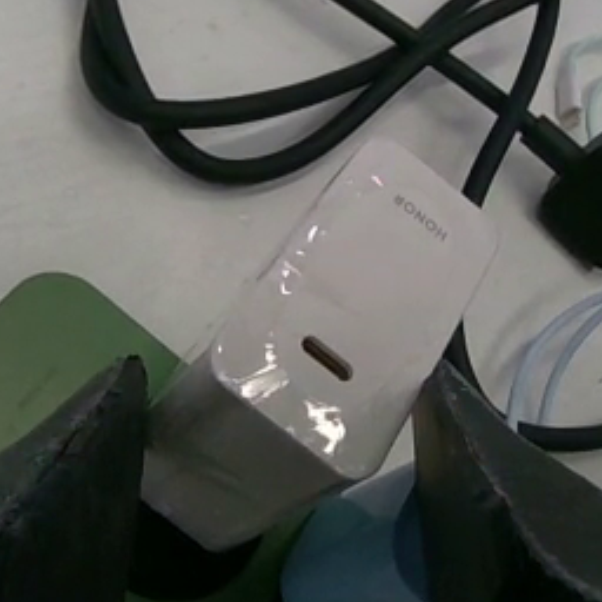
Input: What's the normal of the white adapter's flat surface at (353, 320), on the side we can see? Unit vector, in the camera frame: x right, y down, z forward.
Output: (0.36, -0.40, -0.84)
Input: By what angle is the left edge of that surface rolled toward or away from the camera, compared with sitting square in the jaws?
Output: Toward by 22°
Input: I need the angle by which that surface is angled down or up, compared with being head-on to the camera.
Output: Up by 25°
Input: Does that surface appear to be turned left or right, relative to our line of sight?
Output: Right
